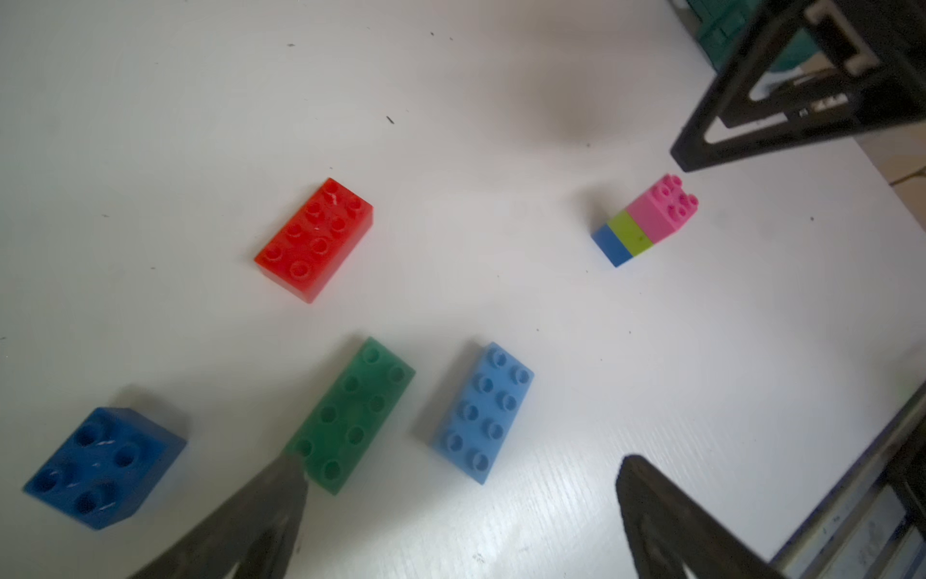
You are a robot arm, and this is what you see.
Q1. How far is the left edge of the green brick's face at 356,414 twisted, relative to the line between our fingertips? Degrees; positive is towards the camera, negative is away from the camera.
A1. 19

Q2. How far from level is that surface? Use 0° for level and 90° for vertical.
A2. 4 deg

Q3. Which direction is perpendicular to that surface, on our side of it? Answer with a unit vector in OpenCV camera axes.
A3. (0.33, -0.34, -0.88)

